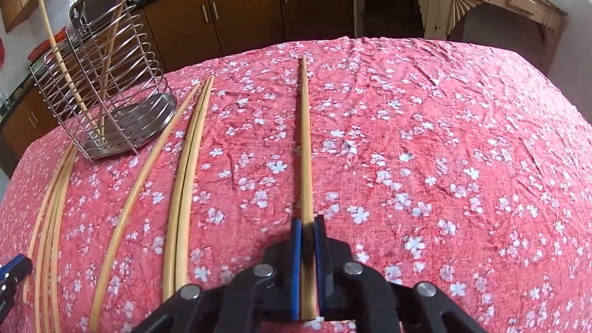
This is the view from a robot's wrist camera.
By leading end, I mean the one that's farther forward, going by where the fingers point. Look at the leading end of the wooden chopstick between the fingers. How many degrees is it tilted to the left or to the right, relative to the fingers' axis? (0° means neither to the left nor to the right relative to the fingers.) Left by 1 deg
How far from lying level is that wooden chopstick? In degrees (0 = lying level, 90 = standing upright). 1 deg
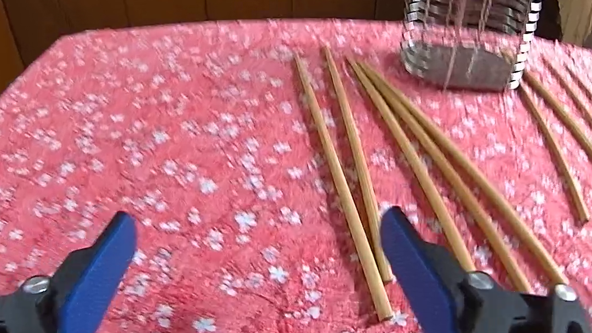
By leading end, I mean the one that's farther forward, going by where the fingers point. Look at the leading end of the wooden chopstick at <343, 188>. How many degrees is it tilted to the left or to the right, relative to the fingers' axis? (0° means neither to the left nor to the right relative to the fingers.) Left by 5 deg
